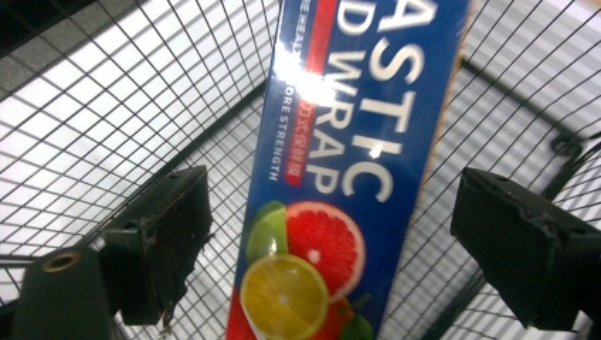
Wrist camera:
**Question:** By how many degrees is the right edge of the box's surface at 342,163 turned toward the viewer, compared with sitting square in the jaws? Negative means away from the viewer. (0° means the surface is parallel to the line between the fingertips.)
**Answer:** 8

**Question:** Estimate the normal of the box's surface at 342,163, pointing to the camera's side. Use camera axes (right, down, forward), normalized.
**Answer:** [-0.13, 0.14, -0.98]

